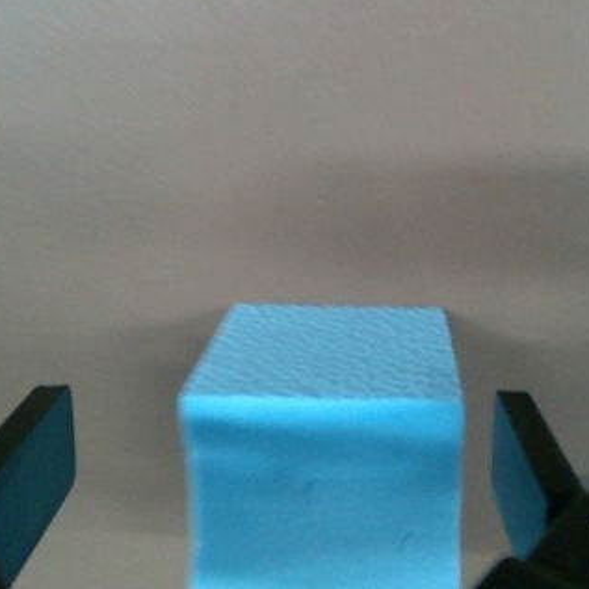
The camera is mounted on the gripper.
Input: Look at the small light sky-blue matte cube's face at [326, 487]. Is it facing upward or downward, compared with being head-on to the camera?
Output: Down
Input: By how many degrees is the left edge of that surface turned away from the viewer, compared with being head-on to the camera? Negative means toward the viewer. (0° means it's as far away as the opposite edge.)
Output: 2
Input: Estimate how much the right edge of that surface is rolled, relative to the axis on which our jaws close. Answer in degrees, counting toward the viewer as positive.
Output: 2
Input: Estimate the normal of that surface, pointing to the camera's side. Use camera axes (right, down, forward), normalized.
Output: [-0.08, 0.28, -0.96]
